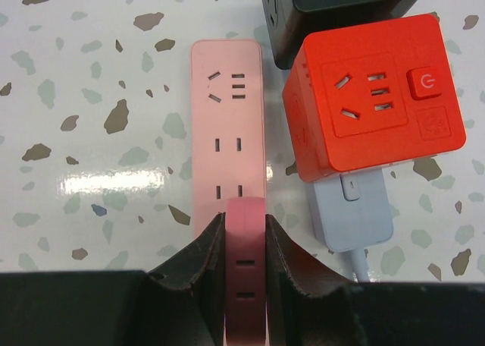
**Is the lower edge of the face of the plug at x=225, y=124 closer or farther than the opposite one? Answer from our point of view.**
Closer

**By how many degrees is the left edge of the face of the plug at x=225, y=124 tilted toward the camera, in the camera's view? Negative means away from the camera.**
-4

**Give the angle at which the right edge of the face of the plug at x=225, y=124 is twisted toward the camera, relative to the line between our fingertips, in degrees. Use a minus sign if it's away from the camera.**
0

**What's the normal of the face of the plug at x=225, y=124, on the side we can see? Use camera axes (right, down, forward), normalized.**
(-0.02, -0.09, -1.00)

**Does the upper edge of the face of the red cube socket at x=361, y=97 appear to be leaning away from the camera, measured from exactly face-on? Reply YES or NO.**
YES

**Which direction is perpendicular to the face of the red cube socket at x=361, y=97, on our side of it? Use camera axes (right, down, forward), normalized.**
(-0.01, -0.09, -1.00)

